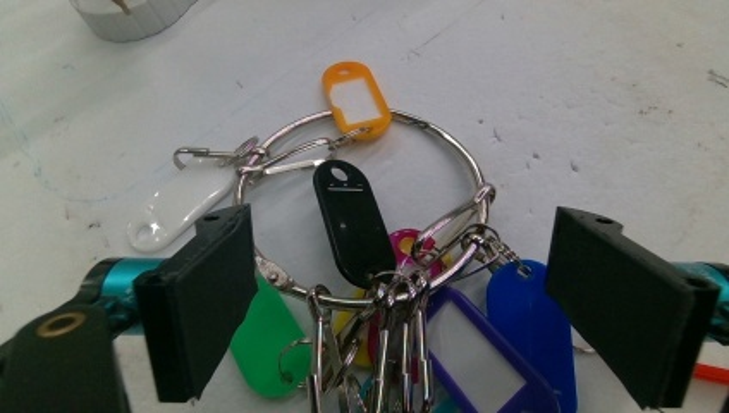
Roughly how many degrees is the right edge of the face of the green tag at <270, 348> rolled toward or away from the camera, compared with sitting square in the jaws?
8° toward the camera
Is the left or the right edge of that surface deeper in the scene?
The left edge
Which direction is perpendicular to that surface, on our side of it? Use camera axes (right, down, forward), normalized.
(-0.14, -0.43, -0.89)
